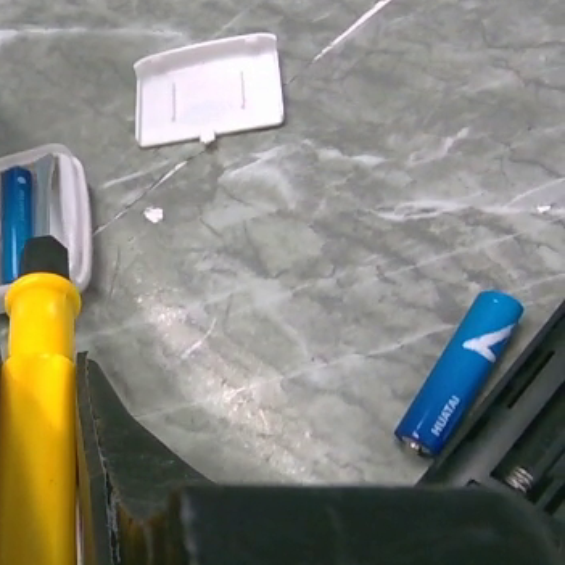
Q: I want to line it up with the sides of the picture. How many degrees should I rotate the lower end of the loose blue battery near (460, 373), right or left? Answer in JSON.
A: {"turn": "right", "degrees": 31}
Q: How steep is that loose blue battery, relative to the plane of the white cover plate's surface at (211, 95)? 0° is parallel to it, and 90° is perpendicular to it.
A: 0 deg.
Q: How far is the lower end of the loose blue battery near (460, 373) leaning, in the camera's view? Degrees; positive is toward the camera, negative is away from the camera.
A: 22
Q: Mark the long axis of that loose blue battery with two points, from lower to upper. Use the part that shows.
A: (414, 449) and (507, 293)
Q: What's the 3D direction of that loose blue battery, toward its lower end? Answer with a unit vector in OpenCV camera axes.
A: [-0.50, 0.79, -0.36]
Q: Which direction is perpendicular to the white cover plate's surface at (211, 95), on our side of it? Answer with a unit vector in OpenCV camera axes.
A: [-0.05, -0.45, -0.89]
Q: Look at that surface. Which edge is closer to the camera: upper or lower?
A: Lower.
